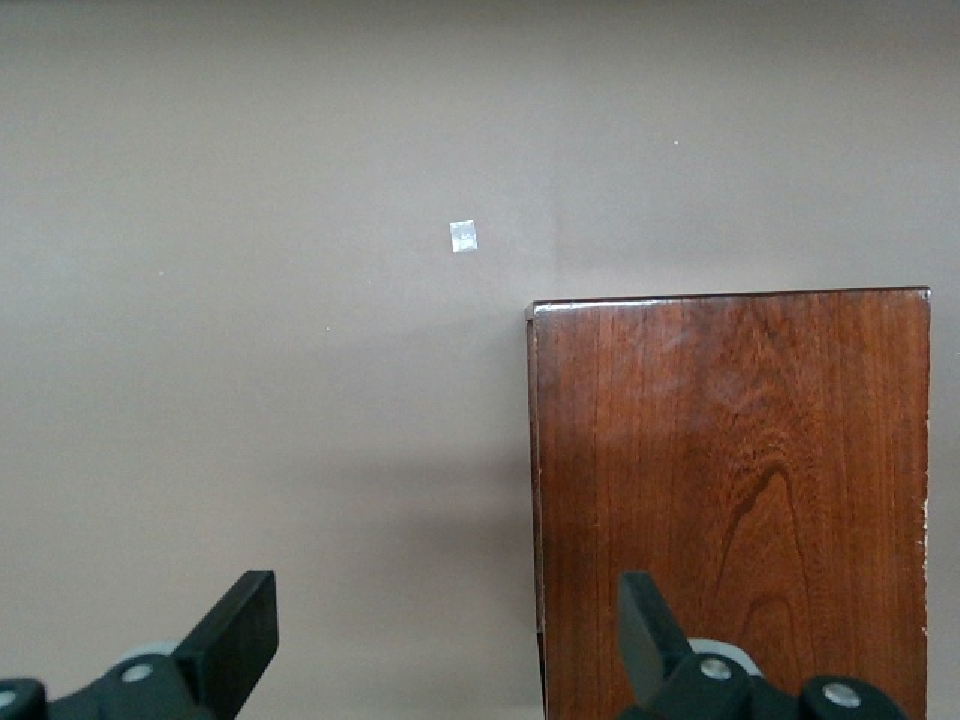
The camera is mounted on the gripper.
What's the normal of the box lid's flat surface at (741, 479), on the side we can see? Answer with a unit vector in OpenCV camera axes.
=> x=-0.02, y=0.06, z=-1.00
